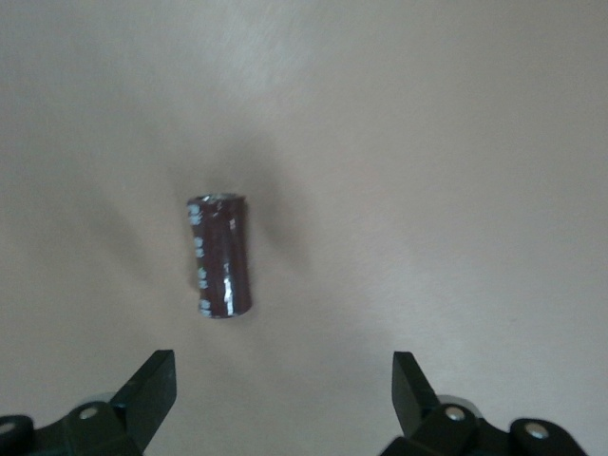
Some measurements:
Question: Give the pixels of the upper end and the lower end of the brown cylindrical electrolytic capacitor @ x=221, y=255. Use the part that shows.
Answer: x=217, y=193 and x=225, y=317

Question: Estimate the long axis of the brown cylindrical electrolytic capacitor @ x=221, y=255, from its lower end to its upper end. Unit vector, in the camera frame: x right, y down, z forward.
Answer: (-0.03, -0.99, -0.14)

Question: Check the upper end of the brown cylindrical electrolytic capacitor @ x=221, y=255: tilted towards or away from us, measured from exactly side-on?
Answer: towards

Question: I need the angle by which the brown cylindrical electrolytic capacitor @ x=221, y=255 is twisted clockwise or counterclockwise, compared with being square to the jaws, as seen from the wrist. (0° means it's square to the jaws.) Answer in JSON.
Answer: {"direction": "none", "degrees": 0}

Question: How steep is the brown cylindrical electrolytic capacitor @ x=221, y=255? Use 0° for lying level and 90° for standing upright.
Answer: 3°

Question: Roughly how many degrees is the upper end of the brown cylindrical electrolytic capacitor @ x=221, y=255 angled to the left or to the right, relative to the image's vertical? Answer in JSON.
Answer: {"direction": "left", "degrees": 4}

